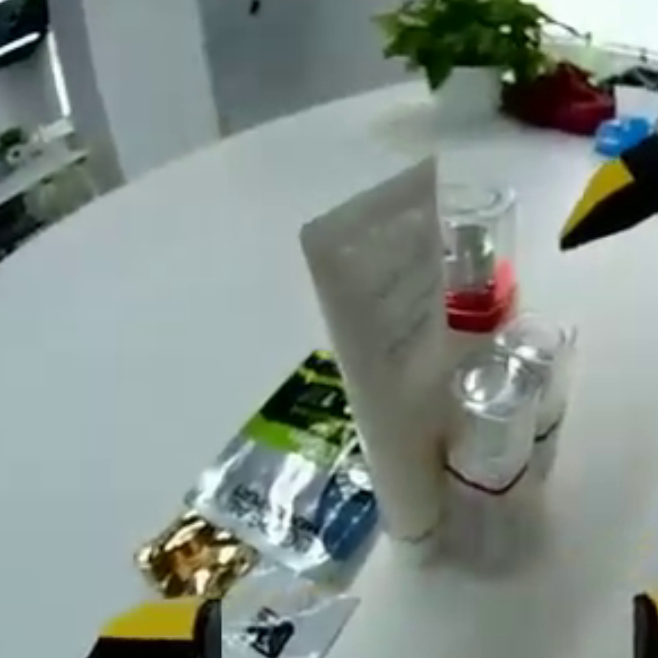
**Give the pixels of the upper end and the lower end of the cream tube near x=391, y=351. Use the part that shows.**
x=369, y=164 and x=415, y=538

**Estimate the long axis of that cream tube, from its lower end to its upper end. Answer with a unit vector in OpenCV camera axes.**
x=-0.18, y=-0.84, z=-0.51

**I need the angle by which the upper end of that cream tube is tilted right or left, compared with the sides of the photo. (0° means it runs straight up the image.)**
left by 7 deg

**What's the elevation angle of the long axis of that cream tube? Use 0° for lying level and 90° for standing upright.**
85 deg

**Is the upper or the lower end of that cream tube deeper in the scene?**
lower

